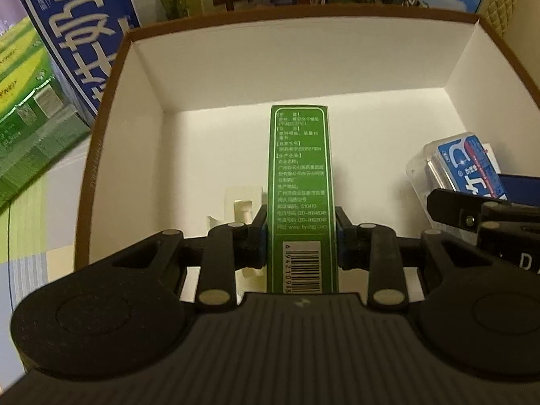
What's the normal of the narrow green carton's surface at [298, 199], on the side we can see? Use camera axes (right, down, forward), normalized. x=-0.07, y=-0.26, z=-0.96
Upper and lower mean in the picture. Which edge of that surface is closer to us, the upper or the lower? Lower
